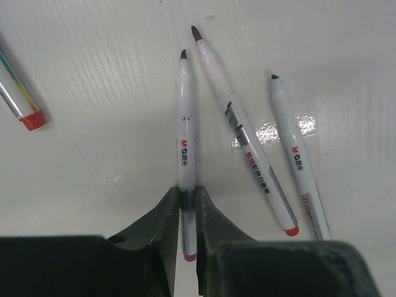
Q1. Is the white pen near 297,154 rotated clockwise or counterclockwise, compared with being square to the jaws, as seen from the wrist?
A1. counterclockwise

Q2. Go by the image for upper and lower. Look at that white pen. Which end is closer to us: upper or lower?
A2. the upper end

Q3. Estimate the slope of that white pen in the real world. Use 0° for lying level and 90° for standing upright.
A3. 2°

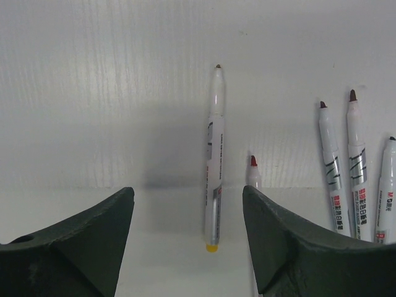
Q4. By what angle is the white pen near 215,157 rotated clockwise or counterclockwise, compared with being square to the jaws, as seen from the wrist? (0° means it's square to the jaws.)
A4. clockwise by 1°

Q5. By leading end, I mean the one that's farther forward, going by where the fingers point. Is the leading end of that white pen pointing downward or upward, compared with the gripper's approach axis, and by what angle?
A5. upward by 60°

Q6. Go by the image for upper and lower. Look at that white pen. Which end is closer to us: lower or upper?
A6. the upper end

